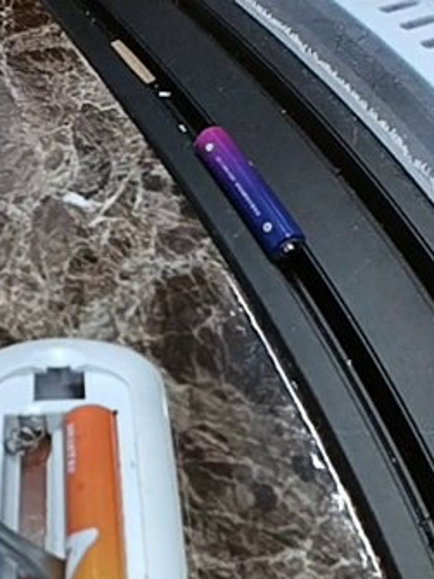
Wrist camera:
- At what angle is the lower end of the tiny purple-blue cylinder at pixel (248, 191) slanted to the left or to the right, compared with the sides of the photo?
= To the right by 37 degrees.
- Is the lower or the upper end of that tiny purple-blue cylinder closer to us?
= The lower end.
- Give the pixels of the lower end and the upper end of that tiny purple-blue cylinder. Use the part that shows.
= (291, 252) and (202, 132)
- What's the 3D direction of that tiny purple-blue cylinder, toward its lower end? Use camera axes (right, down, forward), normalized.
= x=0.45, y=0.76, z=-0.47
